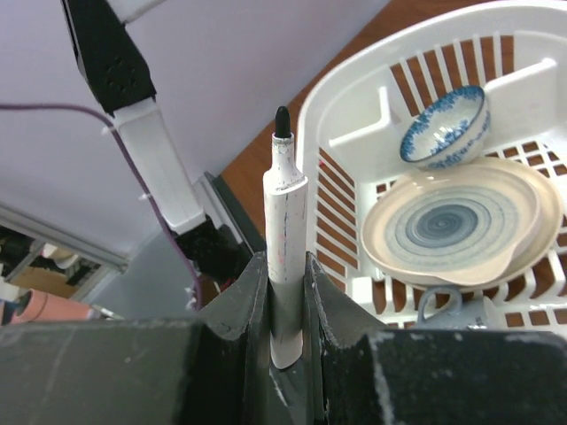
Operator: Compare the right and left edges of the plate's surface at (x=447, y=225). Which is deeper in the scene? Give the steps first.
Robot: Normal (right, down, forward): x=-0.47, y=-0.75, z=-0.46
Result: the left edge
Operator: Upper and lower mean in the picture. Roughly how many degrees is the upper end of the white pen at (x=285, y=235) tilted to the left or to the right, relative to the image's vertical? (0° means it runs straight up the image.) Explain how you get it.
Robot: Ends: upper (x=284, y=106); lower (x=286, y=368)
Result: 0°
